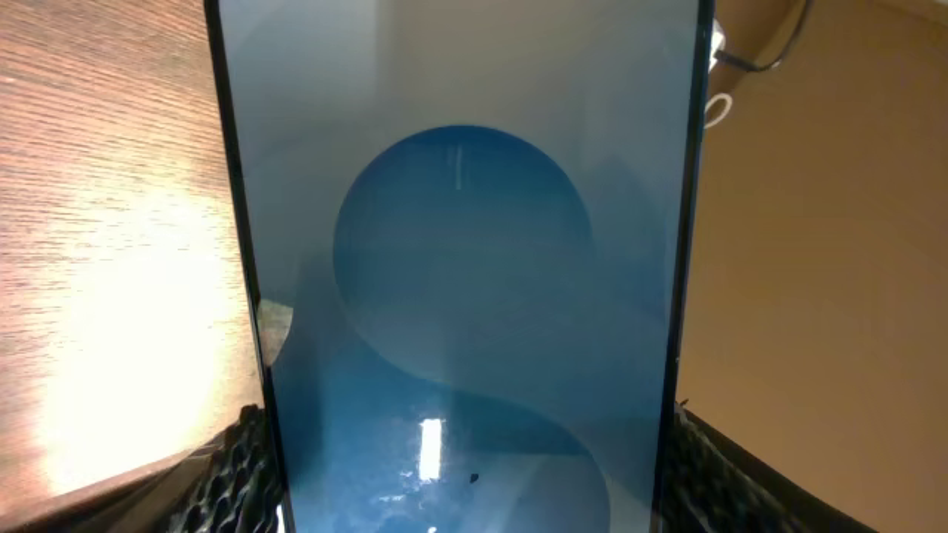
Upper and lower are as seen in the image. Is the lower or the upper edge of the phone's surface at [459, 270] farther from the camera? Lower.
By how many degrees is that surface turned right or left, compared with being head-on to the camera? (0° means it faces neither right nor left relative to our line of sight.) 0 deg.
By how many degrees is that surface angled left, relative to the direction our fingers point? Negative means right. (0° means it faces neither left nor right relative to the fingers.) -2
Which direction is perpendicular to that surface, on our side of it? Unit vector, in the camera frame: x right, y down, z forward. (0.03, 0.21, -0.98)
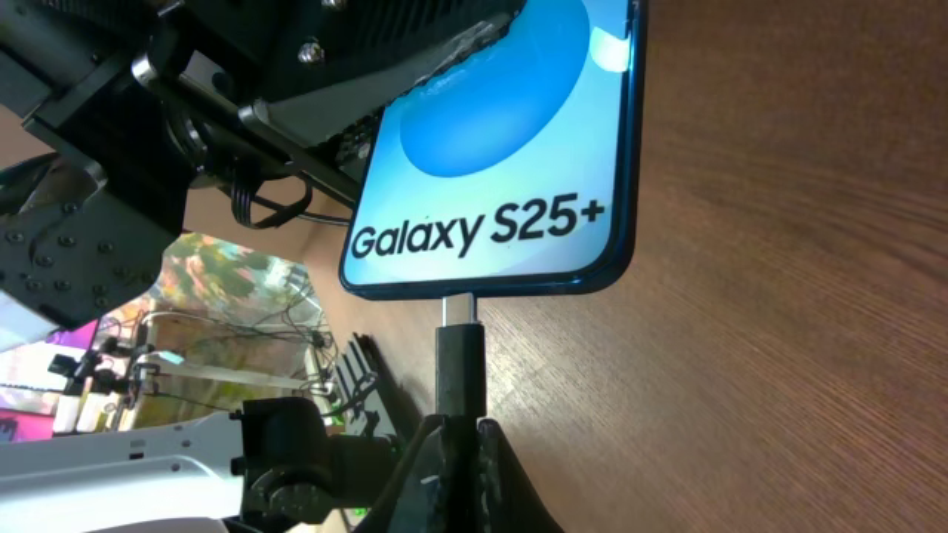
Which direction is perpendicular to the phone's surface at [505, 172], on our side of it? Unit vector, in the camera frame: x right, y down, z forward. (-0.56, -0.35, -0.75)
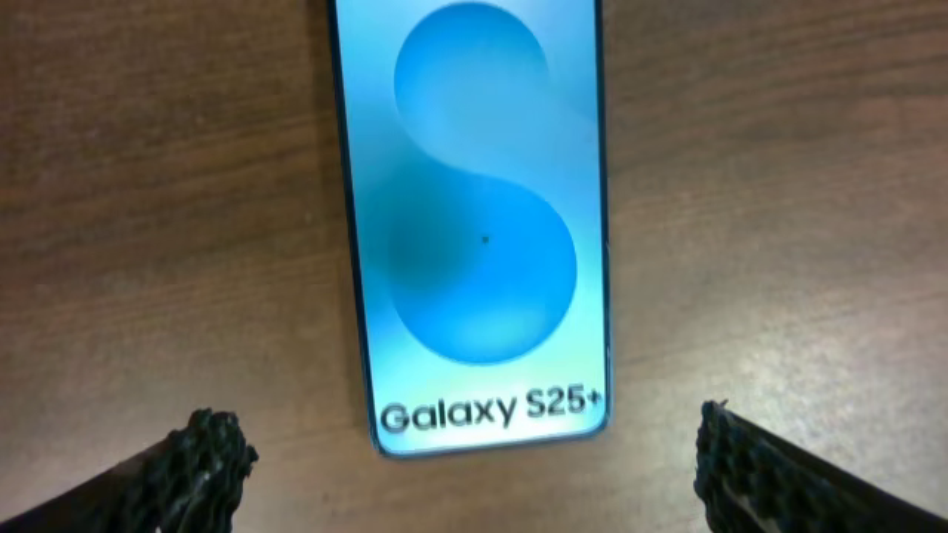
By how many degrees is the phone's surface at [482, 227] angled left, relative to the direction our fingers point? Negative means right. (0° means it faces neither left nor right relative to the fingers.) -7
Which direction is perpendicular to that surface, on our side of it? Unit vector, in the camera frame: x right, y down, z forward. (0.12, 0.11, -0.99)
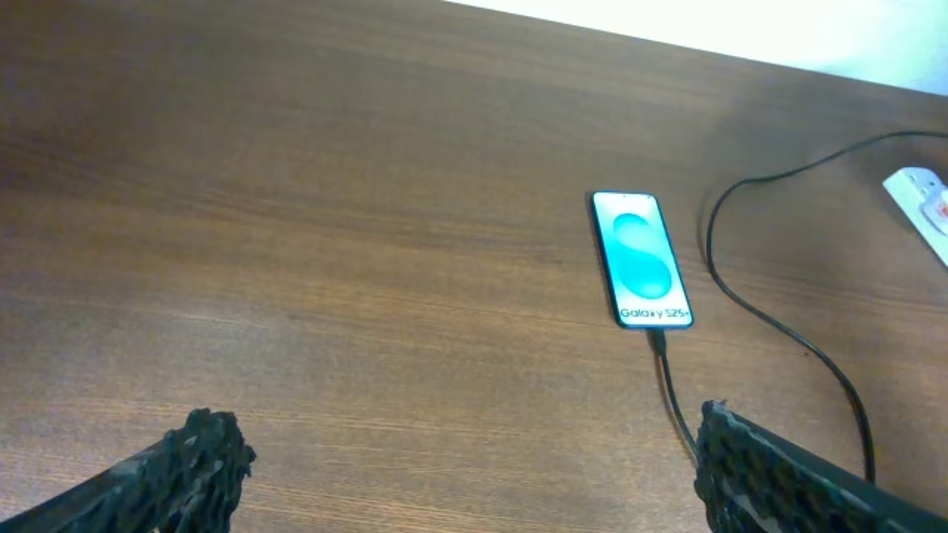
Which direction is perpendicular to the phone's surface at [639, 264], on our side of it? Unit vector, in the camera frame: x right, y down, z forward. (0.13, -0.51, -0.85)
